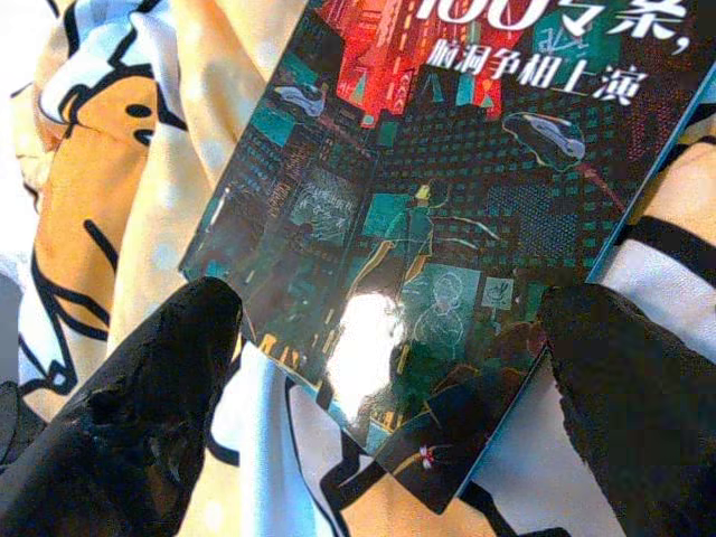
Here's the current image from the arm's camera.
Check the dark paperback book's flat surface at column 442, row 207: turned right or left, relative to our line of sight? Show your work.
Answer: Normal (right, down, forward): (-0.58, -0.18, -0.80)
Result: Left.
